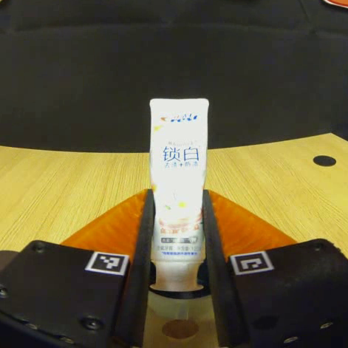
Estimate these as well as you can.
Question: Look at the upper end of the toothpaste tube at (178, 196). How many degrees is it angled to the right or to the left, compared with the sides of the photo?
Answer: 2° to the right.

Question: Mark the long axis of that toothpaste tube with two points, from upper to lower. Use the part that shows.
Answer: (181, 98) and (175, 291)

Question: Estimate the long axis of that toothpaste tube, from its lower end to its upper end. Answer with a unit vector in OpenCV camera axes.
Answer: (0.03, -0.99, 0.12)

